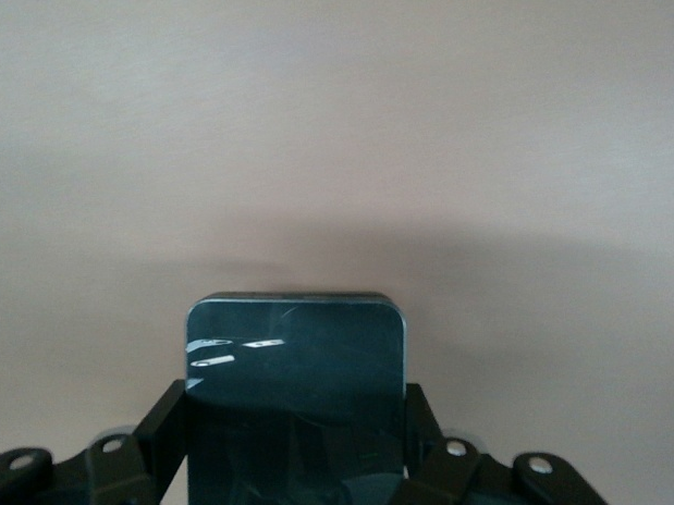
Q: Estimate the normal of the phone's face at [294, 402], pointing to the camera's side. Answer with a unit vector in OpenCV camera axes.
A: x=0.00, y=0.07, z=-1.00
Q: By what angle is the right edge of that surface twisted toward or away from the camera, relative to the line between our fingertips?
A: toward the camera by 2 degrees
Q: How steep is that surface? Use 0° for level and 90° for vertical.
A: 7 degrees
